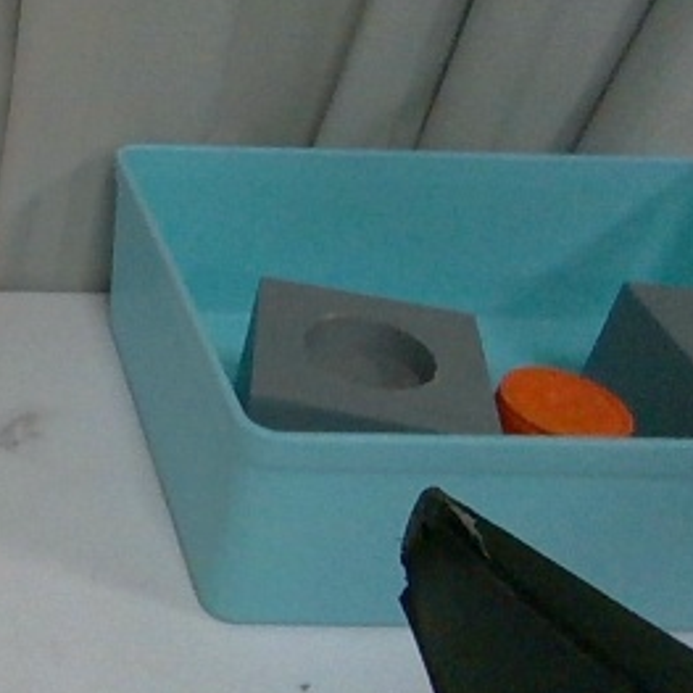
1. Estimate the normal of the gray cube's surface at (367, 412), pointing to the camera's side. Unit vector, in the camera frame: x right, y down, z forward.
(0.26, -0.80, -0.55)
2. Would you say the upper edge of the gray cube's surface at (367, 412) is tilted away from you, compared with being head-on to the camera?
Yes.
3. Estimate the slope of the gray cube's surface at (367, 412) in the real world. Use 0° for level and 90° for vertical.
1 degree.
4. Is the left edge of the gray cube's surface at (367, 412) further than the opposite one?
No.
